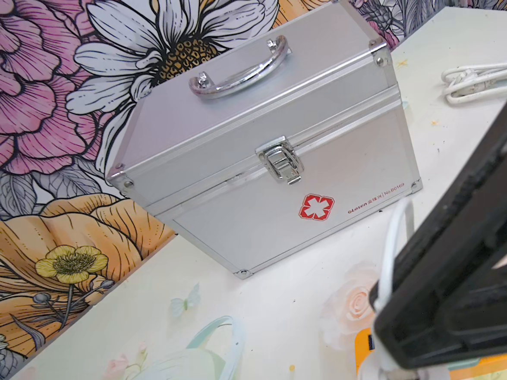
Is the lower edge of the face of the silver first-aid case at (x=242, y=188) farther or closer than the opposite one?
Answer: farther
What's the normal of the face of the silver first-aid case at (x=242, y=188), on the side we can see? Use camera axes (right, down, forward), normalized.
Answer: x=0.02, y=0.59, z=-0.81
